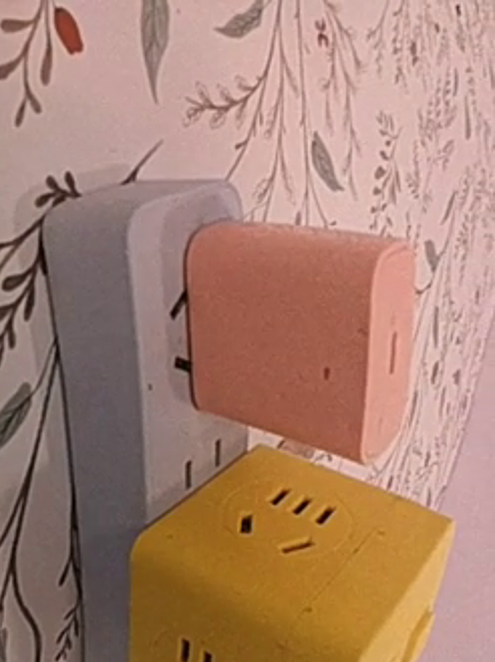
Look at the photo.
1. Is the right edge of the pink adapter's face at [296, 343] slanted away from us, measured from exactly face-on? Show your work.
Normal (right, down, forward): [-0.52, 0.27, -0.81]
Result: No
